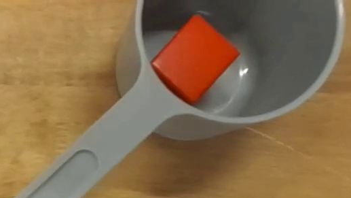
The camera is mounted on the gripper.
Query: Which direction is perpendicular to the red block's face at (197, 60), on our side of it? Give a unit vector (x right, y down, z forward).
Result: [0.34, -0.26, -0.90]
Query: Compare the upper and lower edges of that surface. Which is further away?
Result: the upper edge
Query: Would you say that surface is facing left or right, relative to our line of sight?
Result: right
